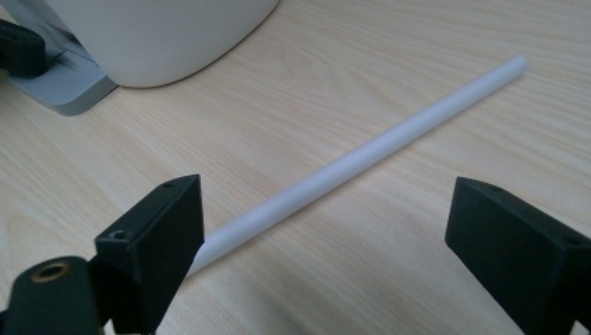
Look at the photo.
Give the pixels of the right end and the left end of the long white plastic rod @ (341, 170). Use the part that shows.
(526, 60) and (183, 264)
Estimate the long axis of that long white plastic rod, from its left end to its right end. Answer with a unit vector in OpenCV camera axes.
(0.84, -0.47, 0.26)
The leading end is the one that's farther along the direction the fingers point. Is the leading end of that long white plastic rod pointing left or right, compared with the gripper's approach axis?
Right.
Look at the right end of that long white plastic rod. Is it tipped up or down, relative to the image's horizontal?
Up.
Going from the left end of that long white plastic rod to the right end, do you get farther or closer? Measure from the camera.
Farther.
